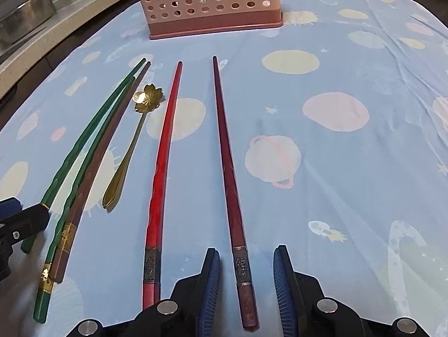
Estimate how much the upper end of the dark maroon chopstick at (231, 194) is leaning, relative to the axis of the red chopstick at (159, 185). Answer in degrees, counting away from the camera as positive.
0
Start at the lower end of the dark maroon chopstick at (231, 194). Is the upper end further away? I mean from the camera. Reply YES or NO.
YES
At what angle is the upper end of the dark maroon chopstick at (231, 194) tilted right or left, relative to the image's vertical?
left by 8°
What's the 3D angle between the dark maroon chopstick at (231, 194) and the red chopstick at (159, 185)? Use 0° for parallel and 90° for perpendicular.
3°
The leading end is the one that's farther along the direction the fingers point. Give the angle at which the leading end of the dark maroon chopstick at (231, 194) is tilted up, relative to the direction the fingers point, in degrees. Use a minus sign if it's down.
40
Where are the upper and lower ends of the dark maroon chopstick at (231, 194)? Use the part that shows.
(214, 56) and (251, 332)
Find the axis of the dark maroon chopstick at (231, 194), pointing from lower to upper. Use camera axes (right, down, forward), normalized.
(-0.09, -0.76, 0.65)
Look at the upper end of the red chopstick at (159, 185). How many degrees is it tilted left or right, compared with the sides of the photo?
right by 7°
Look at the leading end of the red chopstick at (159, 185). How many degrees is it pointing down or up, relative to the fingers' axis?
up by 40°
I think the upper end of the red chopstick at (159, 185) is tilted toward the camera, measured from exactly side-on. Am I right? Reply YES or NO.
NO
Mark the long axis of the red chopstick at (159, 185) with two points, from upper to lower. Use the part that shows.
(181, 61) and (150, 310)
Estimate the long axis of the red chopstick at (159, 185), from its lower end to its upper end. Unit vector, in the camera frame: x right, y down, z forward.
(-0.04, -0.76, 0.65)
